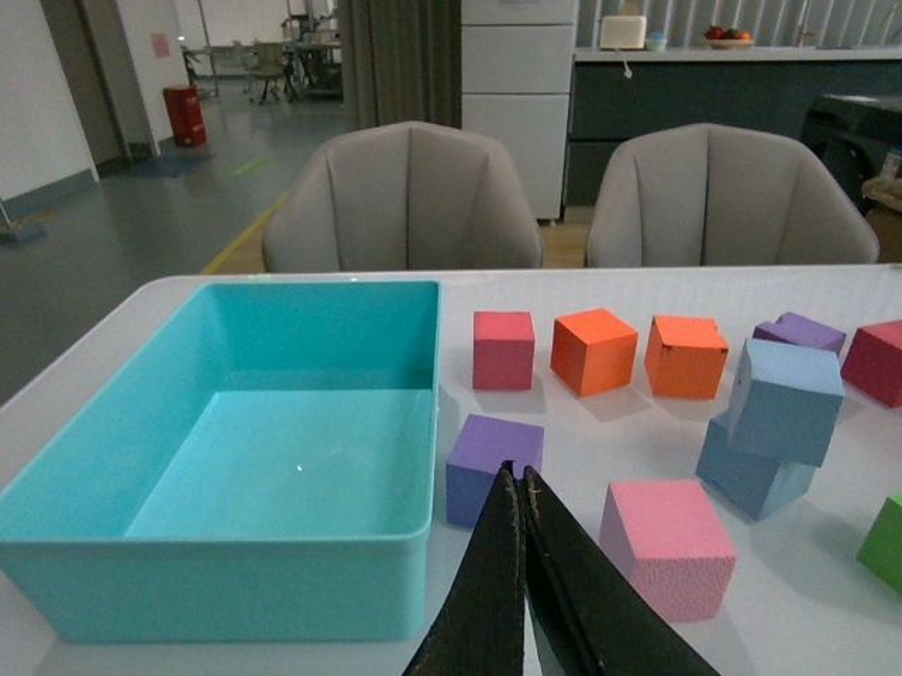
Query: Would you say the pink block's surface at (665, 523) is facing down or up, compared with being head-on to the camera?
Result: Up.
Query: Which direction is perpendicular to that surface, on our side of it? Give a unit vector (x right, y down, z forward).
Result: (-0.01, -0.87, -0.49)
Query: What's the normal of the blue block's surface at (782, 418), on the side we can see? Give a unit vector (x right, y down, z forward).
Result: (-0.43, 0.41, -0.80)
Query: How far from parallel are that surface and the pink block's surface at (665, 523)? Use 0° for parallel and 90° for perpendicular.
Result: 88°.
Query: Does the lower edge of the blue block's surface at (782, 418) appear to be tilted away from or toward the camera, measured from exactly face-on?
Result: Away.
